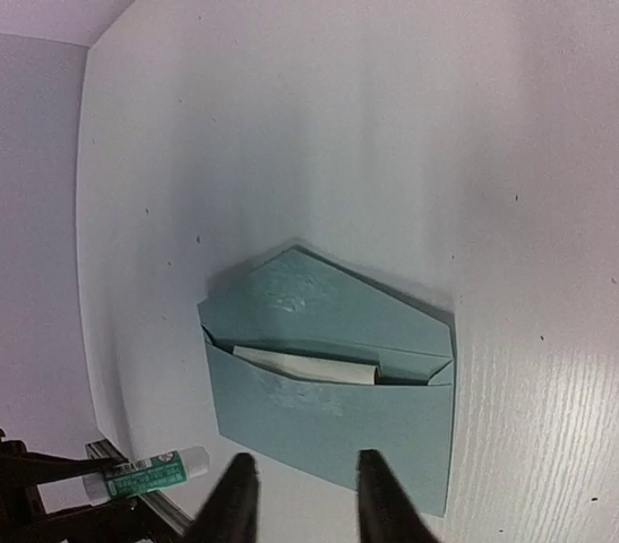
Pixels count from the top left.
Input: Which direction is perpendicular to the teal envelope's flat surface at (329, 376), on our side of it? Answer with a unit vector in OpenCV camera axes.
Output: (-0.64, 0.07, -0.77)
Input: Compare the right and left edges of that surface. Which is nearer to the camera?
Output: the right edge
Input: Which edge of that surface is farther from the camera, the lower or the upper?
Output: the lower edge
